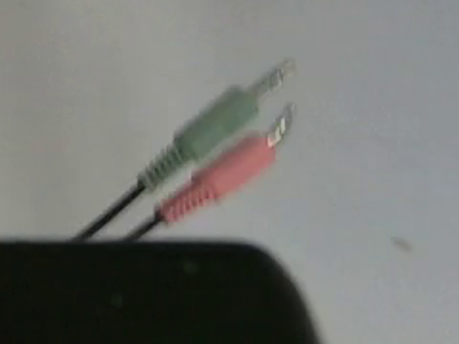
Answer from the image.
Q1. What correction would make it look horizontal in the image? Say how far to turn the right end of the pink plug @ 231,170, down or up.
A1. turn it 37 degrees down

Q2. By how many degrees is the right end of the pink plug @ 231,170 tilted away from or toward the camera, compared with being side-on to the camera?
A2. 29 degrees away

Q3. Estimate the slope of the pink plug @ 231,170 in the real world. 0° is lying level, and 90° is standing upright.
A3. 0 degrees

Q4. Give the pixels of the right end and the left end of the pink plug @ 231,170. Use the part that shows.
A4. 302,117 and 162,221

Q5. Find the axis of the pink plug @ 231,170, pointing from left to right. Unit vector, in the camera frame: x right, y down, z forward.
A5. [0.68, -0.56, 0.48]

